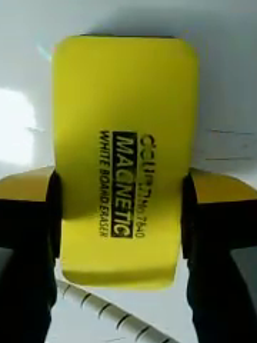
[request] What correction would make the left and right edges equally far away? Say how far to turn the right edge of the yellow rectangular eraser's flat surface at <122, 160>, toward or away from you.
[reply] turn it 3 deg away from me
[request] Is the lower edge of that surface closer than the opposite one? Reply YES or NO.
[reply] NO
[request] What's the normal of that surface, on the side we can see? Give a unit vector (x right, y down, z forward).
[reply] x=-0.03, y=0.39, z=-0.92
